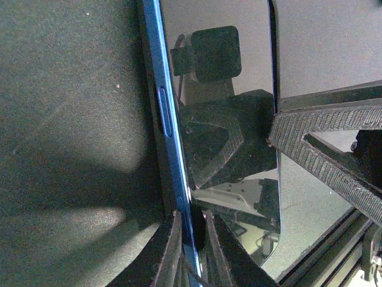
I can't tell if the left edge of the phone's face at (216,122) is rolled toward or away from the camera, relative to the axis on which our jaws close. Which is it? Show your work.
Normal (right, down, forward): x=0.59, y=0.04, z=-0.81
Line between the fingertips: x=1.00, y=0.00, z=-0.02
Result: toward the camera
